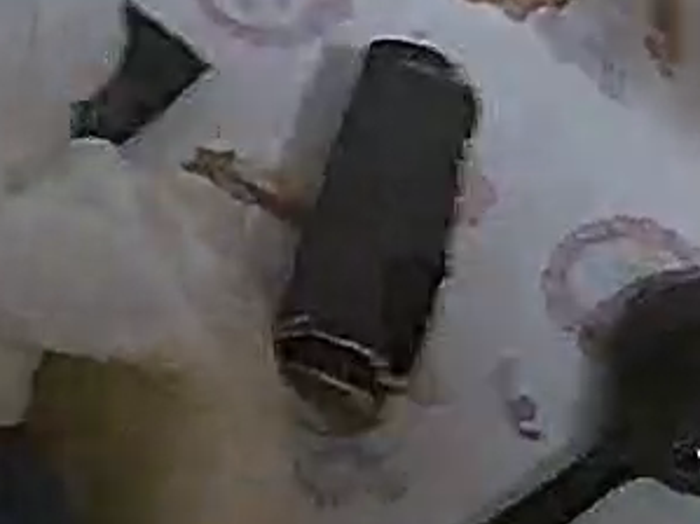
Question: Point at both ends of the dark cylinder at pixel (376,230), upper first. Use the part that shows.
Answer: (419,43) and (326,416)

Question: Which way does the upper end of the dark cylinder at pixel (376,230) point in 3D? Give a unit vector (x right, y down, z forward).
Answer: (0.21, -0.79, 0.57)

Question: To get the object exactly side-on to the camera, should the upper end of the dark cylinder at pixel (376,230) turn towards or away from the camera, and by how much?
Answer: Turn it 37 degrees towards the camera.

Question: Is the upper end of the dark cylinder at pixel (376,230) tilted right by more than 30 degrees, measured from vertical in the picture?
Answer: No.

